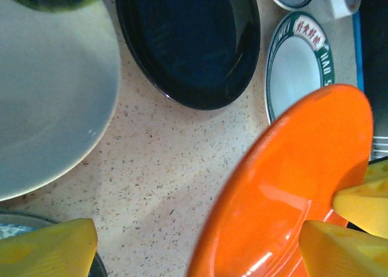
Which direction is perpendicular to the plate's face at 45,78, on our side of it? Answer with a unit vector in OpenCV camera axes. (0.63, 0.07, -0.78)
